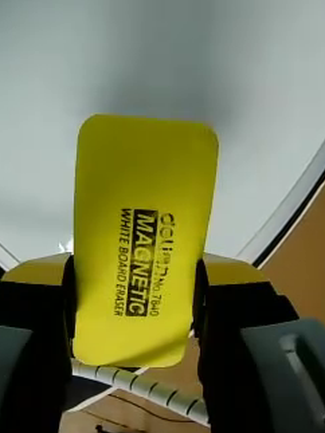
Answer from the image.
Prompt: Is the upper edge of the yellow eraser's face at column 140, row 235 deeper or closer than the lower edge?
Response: Closer.

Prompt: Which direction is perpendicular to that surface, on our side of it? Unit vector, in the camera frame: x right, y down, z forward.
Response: [0.18, 0.25, -0.95]

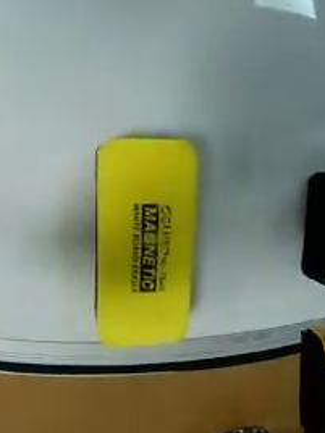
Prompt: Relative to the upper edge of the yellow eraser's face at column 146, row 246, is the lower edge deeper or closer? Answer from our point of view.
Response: Deeper.

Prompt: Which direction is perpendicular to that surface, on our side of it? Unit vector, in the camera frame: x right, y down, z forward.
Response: [0.18, 0.14, -0.97]

